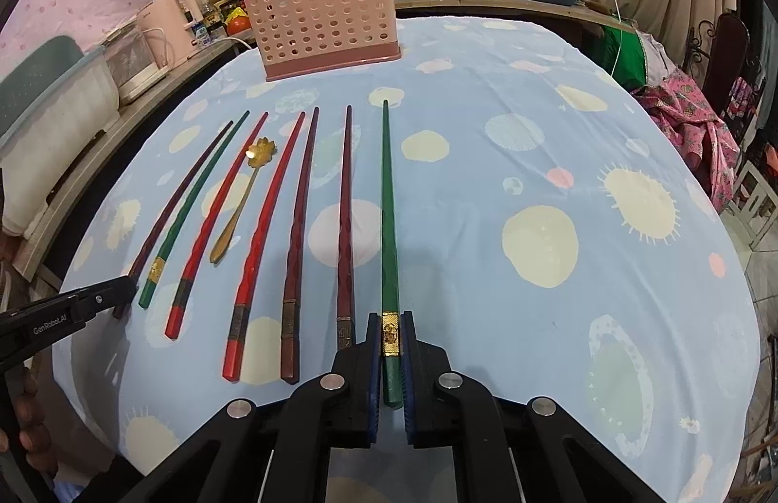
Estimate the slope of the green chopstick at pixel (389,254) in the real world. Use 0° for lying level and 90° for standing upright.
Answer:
3°
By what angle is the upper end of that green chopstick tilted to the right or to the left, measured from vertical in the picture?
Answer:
left by 1°
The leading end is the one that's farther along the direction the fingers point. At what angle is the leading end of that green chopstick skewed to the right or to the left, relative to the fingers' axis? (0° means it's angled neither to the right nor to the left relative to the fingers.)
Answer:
left by 2°
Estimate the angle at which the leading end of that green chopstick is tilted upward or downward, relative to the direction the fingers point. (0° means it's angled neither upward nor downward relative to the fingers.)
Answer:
up by 37°
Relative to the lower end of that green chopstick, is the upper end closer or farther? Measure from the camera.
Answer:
farther
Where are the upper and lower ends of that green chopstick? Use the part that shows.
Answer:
(385,100) and (392,409)
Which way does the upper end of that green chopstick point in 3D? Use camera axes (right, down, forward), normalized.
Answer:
[-0.02, -0.79, 0.61]
